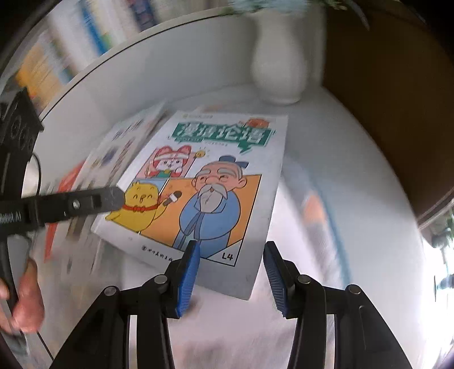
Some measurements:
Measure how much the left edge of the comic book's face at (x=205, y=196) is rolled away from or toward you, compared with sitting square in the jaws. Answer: 10 degrees away.
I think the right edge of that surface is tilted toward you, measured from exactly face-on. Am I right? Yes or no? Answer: Yes.
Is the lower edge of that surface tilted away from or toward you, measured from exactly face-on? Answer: Toward.
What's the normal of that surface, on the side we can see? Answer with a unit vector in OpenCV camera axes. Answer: x=-0.18, y=-0.58, z=-0.79
